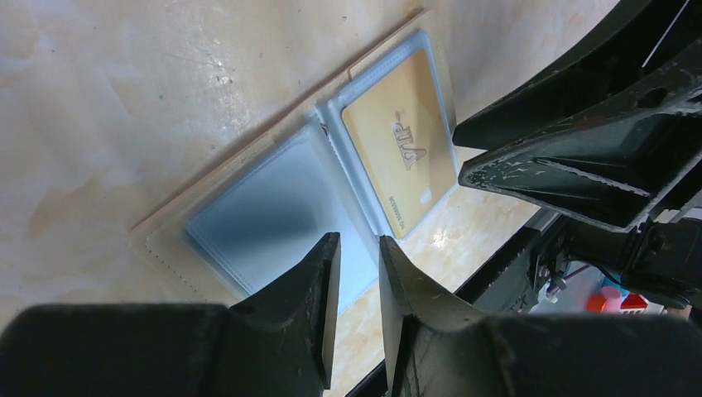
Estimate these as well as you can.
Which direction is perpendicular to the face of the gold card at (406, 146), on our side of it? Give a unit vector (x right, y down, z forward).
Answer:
x=0.66, y=0.26, z=-0.70
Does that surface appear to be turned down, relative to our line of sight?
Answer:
yep
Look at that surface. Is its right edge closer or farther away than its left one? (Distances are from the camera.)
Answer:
farther away
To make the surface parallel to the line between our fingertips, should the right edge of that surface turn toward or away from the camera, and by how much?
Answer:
turn it 42° toward the camera
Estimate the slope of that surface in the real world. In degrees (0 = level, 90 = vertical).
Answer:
2°
